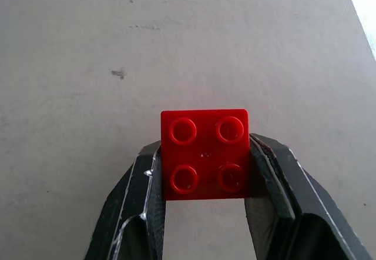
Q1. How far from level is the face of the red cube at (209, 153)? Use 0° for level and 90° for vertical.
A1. 16 deg

